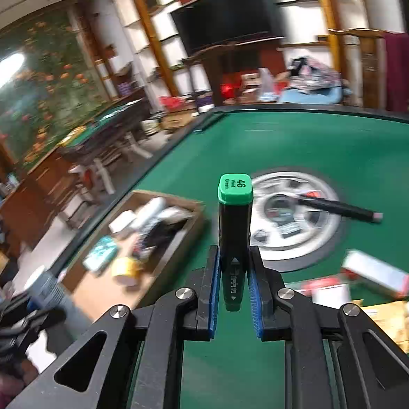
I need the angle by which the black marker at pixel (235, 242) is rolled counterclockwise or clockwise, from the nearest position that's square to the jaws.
0 degrees.
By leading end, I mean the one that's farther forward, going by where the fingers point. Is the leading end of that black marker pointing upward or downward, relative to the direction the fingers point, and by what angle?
Downward by 71 degrees.
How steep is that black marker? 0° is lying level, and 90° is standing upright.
72 degrees.
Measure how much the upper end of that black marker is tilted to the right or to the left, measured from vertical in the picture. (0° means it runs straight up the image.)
To the right by 1 degree.
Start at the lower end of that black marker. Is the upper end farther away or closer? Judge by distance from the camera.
Closer.
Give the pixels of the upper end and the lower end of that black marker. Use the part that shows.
(236, 173) and (233, 311)
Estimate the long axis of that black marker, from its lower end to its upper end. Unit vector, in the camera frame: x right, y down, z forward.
(-0.07, -0.81, -0.58)
